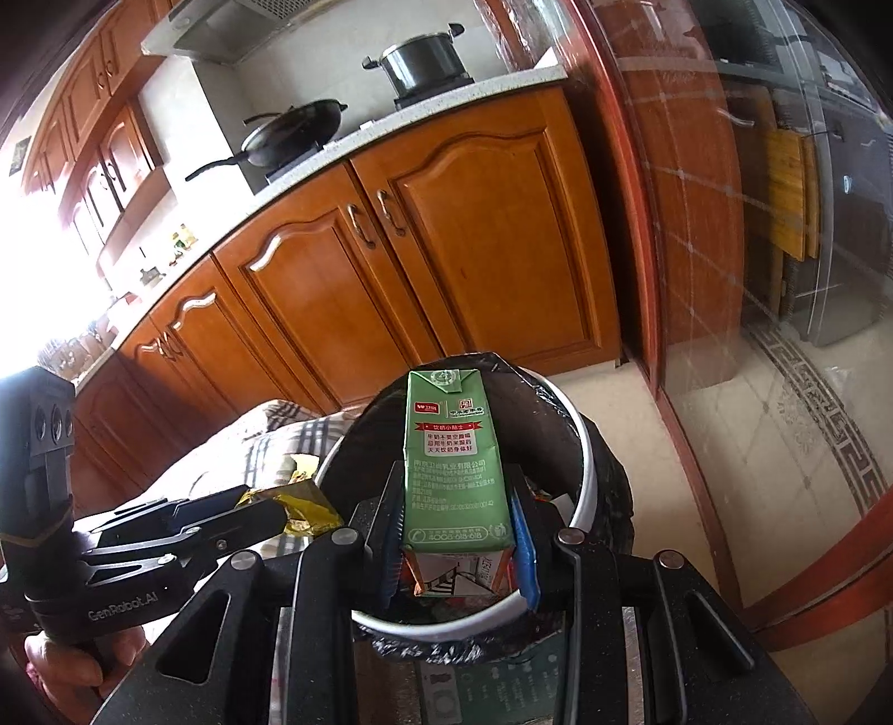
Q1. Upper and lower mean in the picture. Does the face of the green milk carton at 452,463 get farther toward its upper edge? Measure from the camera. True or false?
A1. True.

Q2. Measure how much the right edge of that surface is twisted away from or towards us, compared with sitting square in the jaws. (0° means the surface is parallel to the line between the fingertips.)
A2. 1° towards.

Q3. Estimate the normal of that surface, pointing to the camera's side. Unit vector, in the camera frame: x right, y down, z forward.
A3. [-0.02, -0.81, -0.59]

